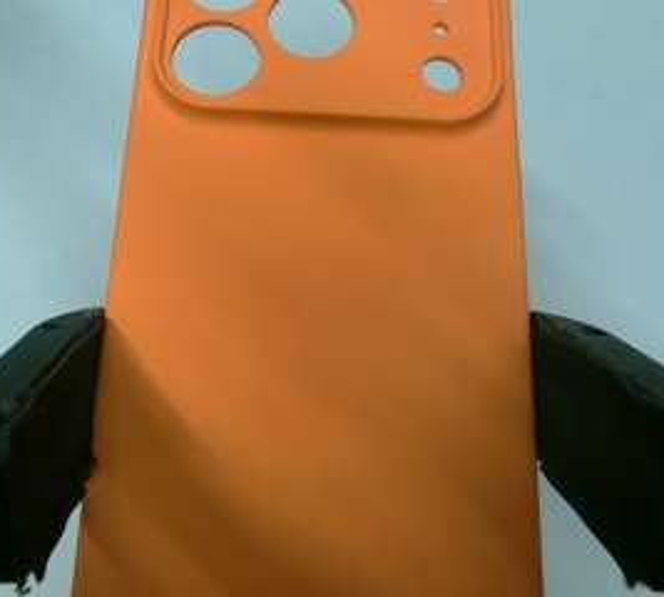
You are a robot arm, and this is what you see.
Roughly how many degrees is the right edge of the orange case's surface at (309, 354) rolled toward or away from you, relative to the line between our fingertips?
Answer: toward me by 2 degrees
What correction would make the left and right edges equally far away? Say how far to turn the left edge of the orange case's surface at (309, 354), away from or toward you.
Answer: turn it away from me by 4 degrees
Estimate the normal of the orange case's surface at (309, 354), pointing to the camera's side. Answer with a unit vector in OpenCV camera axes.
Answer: x=0.11, y=-0.17, z=-0.98
